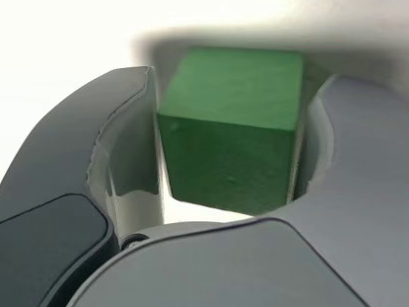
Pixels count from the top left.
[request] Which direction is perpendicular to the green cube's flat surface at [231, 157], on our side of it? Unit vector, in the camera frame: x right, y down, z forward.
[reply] [-0.24, 0.63, -0.74]
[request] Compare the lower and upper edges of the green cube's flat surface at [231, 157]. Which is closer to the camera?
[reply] Upper
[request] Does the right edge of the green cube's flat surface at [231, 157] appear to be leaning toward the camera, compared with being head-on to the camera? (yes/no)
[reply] Yes
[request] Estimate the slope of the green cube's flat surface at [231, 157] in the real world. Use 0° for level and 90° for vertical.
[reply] 6°
